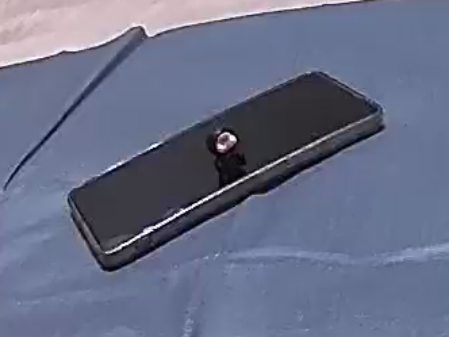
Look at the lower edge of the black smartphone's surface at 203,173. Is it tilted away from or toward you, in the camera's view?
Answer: Toward
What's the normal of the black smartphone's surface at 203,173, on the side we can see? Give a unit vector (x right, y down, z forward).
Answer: (-0.24, -0.83, -0.51)
